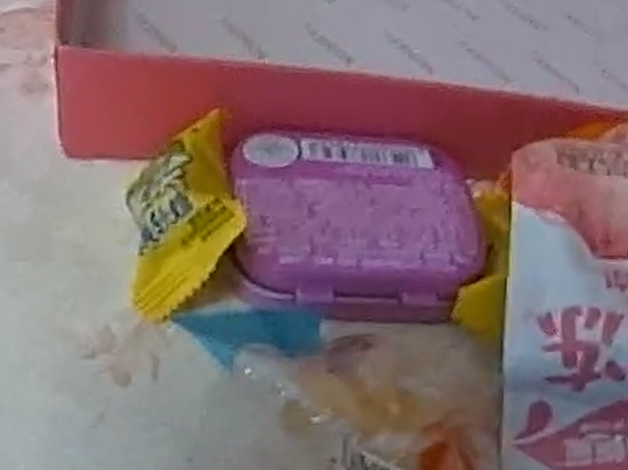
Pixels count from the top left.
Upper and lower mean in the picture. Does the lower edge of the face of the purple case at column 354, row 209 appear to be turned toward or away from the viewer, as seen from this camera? toward
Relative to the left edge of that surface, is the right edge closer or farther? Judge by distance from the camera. farther
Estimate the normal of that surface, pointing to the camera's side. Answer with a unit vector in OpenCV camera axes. x=0.15, y=-0.67, z=-0.73
